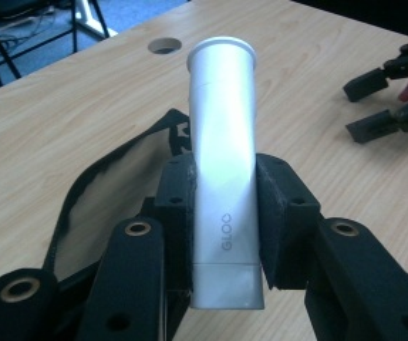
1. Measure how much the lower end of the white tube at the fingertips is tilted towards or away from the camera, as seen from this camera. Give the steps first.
Ends: lower (229, 309); upper (218, 37)
Axis, upper to lower (right, down, forward): [0.02, 0.94, -0.35]
Result: 24° towards the camera
